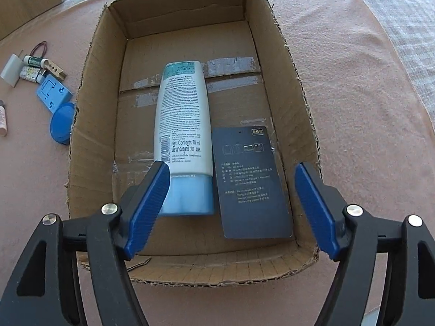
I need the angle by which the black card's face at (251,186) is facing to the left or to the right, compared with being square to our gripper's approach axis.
1 degree to the right
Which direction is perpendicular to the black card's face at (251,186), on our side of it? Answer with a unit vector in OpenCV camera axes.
(-0.04, -0.21, -0.98)
